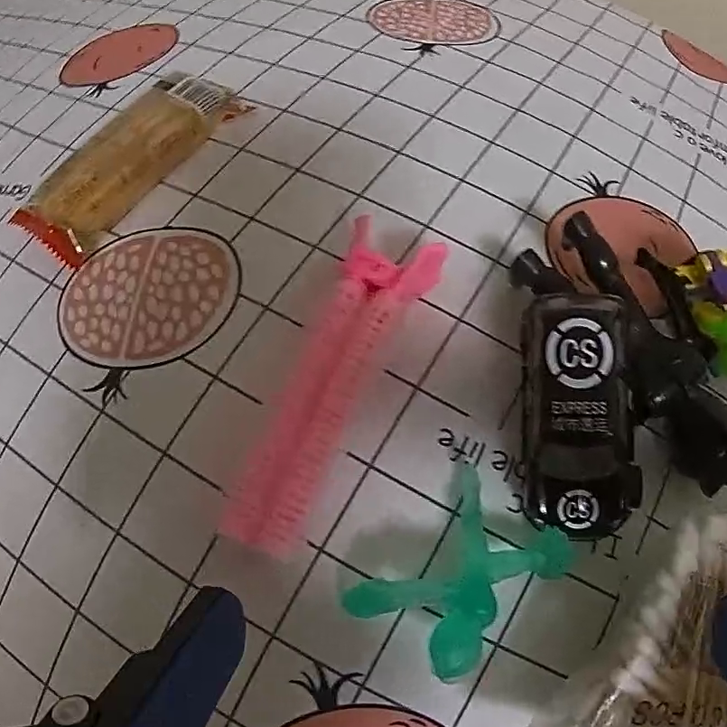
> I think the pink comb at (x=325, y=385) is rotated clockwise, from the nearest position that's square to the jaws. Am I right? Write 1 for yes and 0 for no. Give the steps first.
Ends: upper (x=406, y=224); lower (x=255, y=550)
Axis, lower to upper (right, down, forward): [0.38, -0.84, 0.39]
Fingers: [0.19, -0.14, 0.97]
Result: 1
